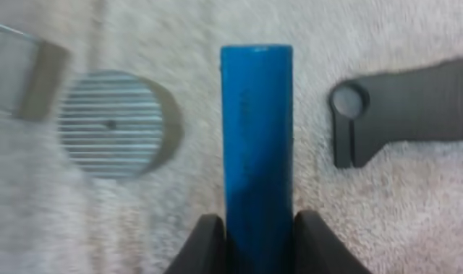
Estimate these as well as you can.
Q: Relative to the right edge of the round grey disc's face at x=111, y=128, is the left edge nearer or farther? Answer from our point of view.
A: farther
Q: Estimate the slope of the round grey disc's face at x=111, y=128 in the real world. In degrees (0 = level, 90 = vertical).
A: 2°
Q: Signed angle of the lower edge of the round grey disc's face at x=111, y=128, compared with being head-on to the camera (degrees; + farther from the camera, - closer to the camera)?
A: 4
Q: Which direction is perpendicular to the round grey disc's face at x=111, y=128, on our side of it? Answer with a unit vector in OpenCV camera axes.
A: [-0.18, 0.08, -0.98]
